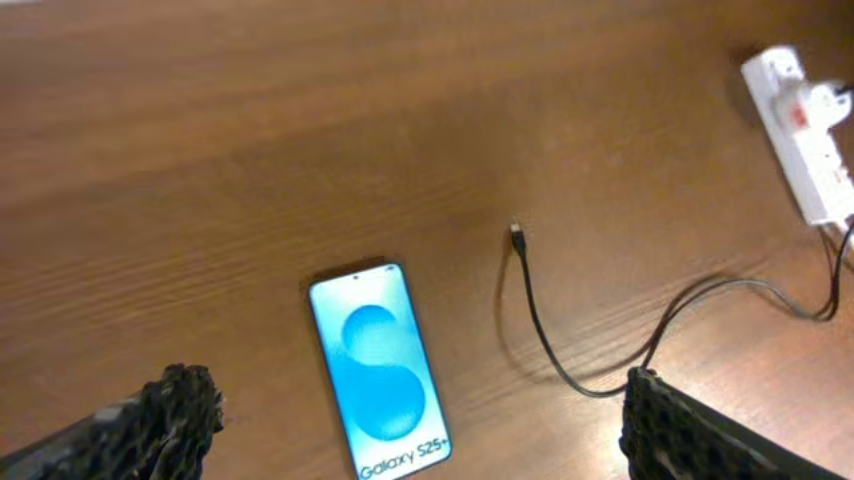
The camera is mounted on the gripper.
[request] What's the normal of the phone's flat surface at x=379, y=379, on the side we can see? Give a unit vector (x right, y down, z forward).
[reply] [0.26, -0.17, -0.95]
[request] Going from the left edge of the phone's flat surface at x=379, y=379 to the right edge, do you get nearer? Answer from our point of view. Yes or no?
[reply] No.
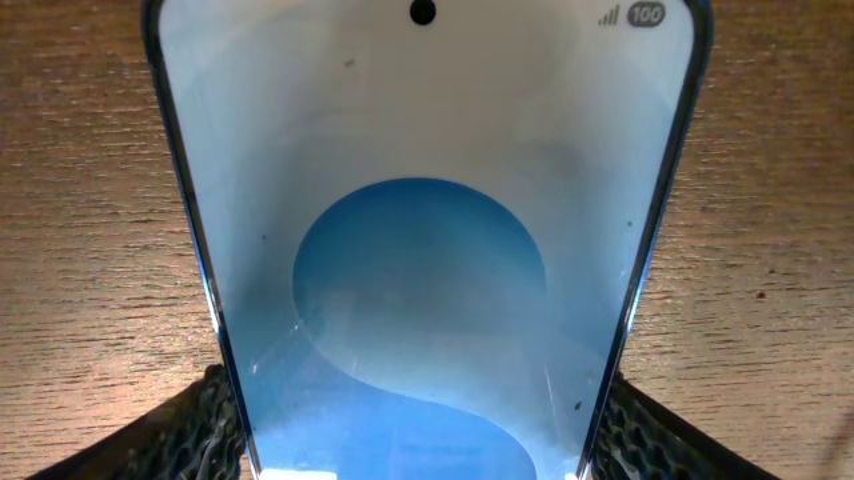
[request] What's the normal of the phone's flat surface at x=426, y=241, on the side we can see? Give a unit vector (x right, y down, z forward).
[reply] [-0.02, 0.45, -0.90]
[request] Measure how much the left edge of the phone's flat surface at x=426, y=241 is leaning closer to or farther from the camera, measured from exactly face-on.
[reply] Farther from the camera by 1°.
